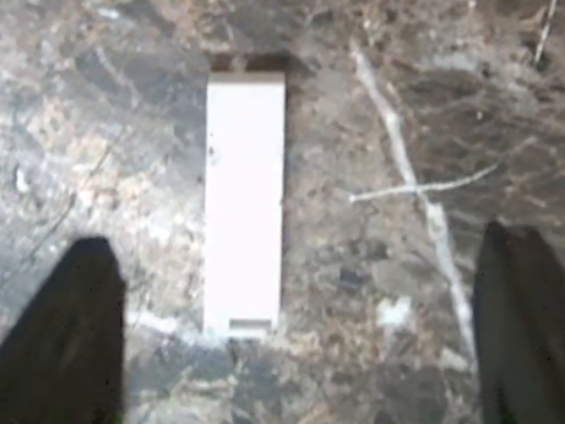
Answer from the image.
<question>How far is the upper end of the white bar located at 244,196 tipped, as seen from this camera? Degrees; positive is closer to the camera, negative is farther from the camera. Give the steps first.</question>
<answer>Ends: upper 246,71; lower 240,336
Axis, lower to upper (right, down, forward): x=0.02, y=-0.88, z=-0.47
Result: 27</answer>
